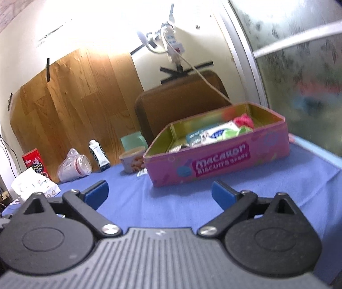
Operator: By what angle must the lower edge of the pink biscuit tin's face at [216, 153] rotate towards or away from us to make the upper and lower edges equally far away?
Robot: Turn it 26 degrees towards us
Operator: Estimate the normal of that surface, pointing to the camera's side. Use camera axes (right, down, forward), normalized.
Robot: x=-0.16, y=0.39, z=-0.91
